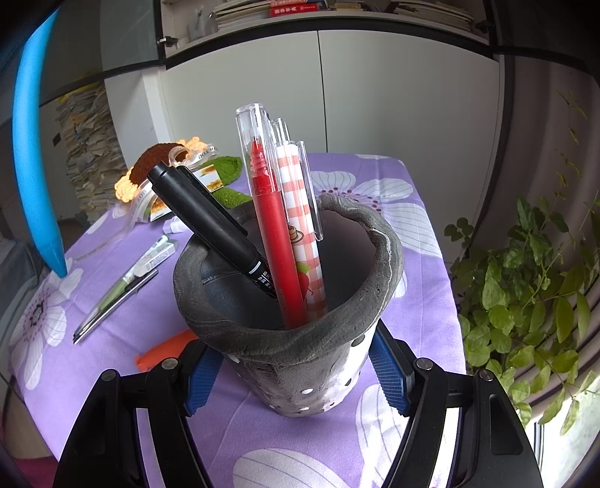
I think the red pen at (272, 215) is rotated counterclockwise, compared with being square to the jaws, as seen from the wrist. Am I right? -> yes
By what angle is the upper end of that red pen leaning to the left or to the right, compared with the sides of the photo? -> 11° left
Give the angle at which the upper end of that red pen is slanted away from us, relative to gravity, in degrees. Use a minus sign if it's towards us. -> 27
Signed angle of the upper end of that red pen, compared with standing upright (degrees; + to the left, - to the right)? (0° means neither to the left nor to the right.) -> 1
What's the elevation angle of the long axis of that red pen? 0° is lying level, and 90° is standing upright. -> 63°
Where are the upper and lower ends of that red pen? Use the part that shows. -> (251, 104) and (296, 327)
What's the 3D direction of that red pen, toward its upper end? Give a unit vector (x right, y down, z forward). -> [-0.18, -0.96, -0.22]
